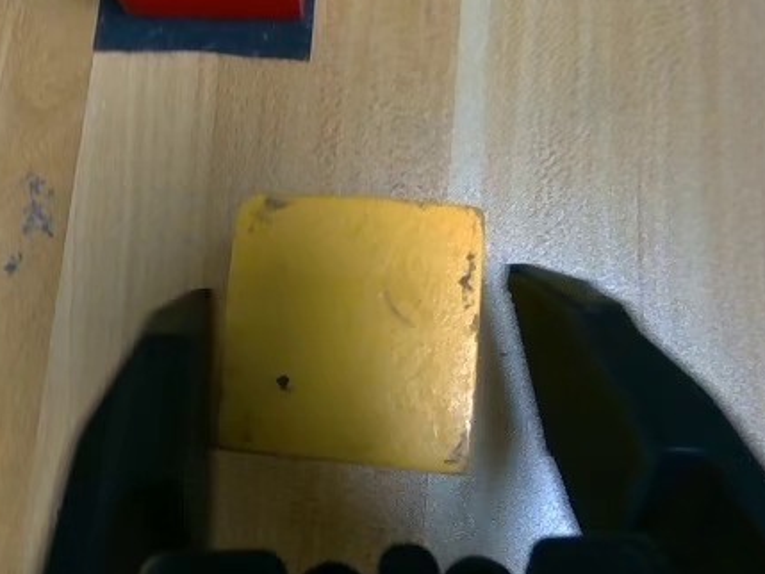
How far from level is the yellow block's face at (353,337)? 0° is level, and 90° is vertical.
2°
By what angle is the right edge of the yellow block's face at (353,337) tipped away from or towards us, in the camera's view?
away from us by 1°
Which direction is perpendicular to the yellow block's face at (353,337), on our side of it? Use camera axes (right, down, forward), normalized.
x=0.05, y=-0.10, z=-0.99
